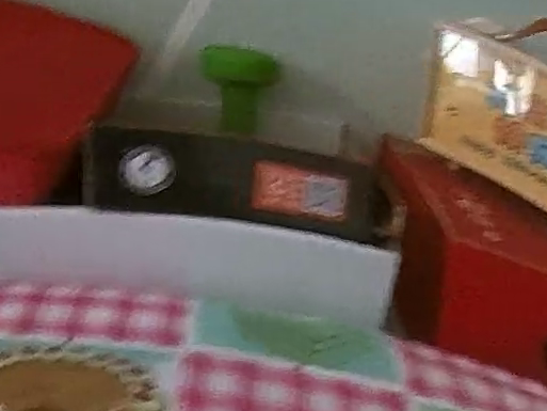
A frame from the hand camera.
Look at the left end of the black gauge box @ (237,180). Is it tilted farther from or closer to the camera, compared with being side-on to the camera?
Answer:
Closer to the camera
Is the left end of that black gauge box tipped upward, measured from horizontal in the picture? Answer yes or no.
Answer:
Yes
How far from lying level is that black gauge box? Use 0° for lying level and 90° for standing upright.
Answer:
5 degrees
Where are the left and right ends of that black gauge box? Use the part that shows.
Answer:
(80,162) and (392,216)
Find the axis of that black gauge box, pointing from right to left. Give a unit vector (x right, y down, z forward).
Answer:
x=-0.97, y=-0.15, z=-0.19
